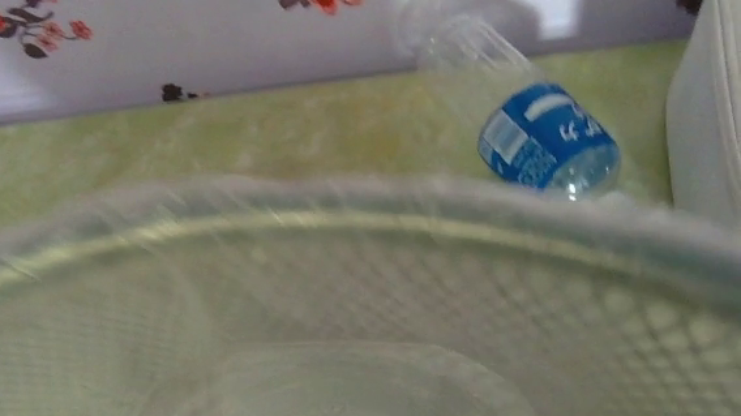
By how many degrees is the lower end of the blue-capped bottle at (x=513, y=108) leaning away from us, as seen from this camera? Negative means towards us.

-40

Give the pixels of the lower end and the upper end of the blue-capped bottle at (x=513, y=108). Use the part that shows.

(x=600, y=197) and (x=425, y=19)

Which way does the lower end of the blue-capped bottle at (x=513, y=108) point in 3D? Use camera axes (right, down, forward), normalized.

x=0.41, y=0.66, z=-0.63

